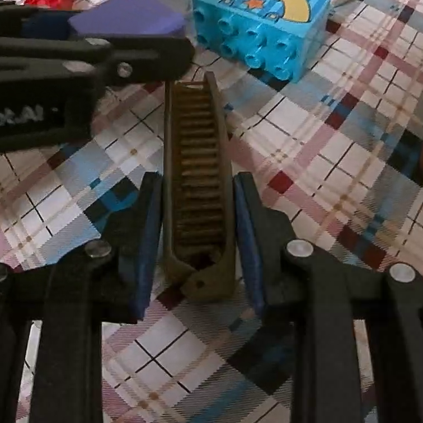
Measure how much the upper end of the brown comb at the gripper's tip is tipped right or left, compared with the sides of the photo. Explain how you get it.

Ends: upper column 196, row 72; lower column 196, row 302
Result: 0°

